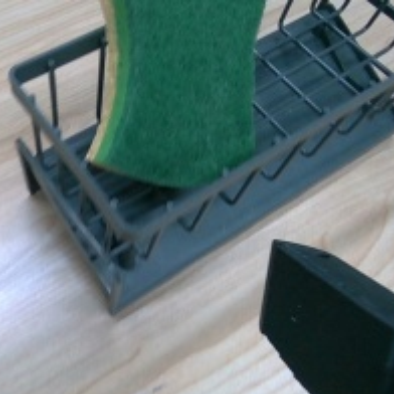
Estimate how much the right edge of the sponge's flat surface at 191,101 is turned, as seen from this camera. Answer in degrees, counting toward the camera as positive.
-36
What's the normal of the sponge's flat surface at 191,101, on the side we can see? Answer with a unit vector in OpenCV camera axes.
[0.59, 0.20, -0.78]
